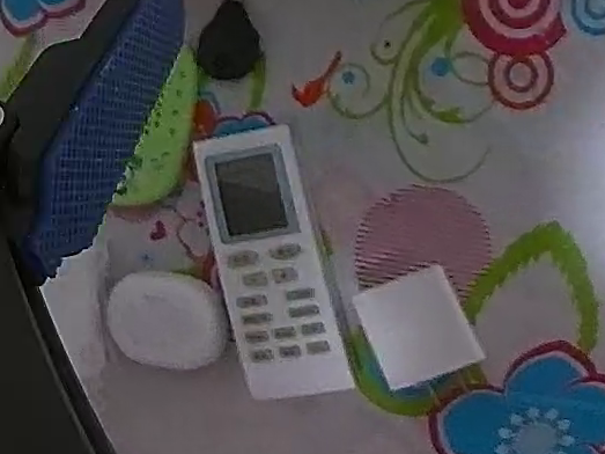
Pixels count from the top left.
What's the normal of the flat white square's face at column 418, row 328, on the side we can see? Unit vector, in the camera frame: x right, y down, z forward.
[-0.23, -0.04, -0.97]
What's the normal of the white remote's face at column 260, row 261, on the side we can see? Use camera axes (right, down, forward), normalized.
[-0.23, -0.01, -0.97]
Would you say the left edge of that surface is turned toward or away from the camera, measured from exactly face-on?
Away.
